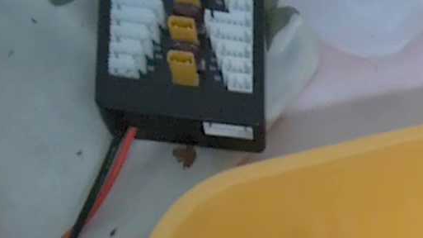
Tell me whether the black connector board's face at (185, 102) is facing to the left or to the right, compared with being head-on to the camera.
left

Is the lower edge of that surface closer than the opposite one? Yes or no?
yes

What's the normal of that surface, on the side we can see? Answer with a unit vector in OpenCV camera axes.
(-0.09, -0.60, -0.79)

